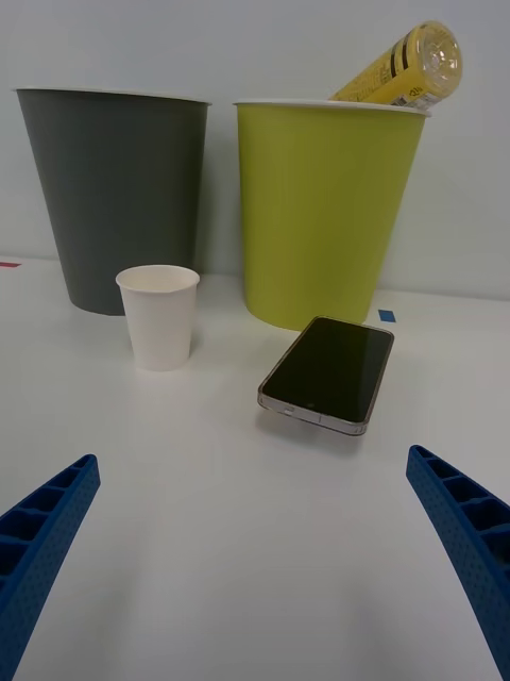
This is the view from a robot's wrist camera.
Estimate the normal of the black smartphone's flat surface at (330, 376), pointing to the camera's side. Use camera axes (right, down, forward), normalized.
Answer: [0.07, -0.88, -0.47]
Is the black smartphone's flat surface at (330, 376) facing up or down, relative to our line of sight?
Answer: Up.
